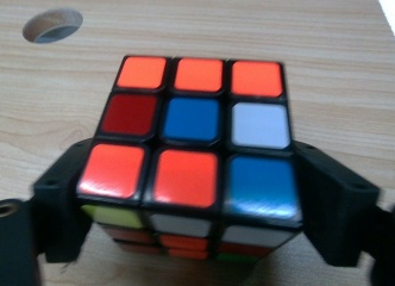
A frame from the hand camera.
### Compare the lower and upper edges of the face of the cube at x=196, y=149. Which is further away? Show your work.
Normal (right, down, forward): (0.03, -0.52, -0.85)
Result: the upper edge

